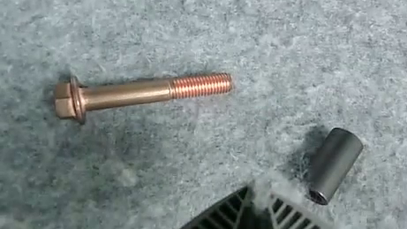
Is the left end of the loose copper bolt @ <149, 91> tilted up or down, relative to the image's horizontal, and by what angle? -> Down by 7°
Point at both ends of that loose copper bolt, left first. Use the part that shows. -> <54, 104> and <232, 80>
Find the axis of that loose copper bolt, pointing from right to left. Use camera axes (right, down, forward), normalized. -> (-0.97, 0.16, -0.16)
